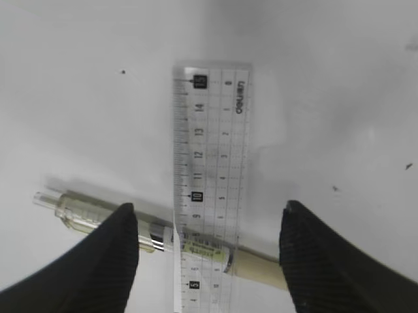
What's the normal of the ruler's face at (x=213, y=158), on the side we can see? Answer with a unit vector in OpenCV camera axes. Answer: x=-0.07, y=0.54, z=-0.84
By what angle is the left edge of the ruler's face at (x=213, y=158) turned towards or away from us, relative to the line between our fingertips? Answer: Away by 5 deg
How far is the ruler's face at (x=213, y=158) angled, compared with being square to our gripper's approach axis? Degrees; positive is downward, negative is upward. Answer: 6
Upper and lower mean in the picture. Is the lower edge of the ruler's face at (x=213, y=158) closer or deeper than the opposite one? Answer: Deeper
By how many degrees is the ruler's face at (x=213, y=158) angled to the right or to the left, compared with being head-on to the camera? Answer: Left by 4 deg
